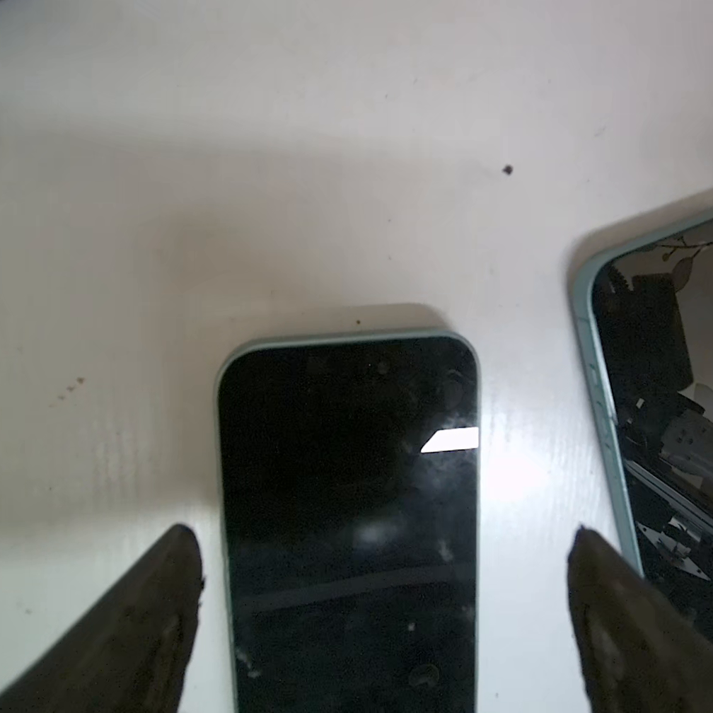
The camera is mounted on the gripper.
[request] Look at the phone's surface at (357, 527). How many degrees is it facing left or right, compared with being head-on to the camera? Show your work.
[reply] Normal (right, down, forward): x=0.17, y=0.26, z=-0.95
Result: right by 12°
